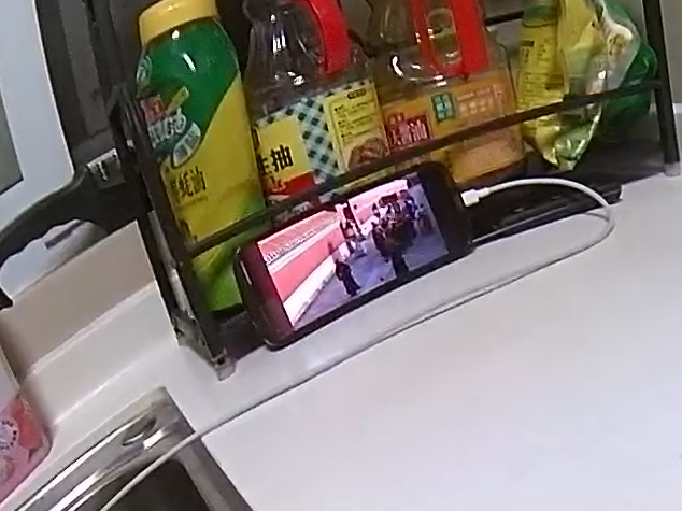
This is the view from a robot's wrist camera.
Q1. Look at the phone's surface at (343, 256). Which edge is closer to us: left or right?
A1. the left edge

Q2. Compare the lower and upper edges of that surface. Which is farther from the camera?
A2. the upper edge

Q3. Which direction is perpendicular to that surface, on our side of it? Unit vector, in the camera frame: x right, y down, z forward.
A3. x=0.21, y=-0.19, z=-0.96

